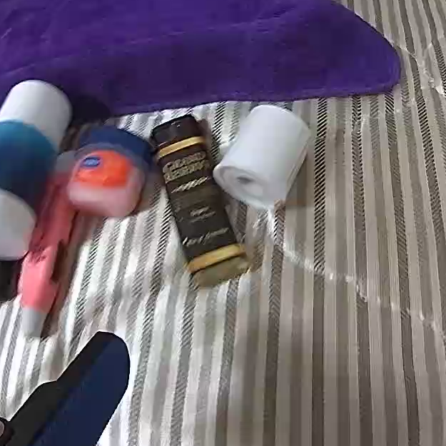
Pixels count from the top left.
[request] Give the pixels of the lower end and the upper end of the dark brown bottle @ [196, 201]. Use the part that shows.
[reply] [221, 282] and [173, 119]
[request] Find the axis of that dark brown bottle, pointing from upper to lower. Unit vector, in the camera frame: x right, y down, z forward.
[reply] x=0.28, y=0.83, z=-0.48
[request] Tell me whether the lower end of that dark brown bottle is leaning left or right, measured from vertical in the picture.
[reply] right
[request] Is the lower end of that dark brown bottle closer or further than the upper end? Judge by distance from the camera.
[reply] closer
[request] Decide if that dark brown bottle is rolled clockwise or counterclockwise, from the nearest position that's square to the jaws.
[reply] counterclockwise
